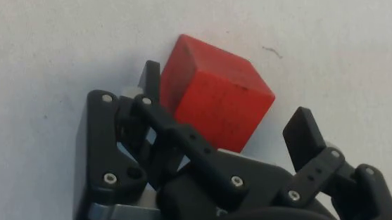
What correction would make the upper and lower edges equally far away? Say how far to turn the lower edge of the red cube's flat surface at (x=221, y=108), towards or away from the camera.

turn it towards the camera by 30°

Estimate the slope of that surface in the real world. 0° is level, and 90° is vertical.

2°

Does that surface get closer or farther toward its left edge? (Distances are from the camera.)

closer

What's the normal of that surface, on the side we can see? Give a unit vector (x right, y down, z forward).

x=0.24, y=0.48, z=-0.84

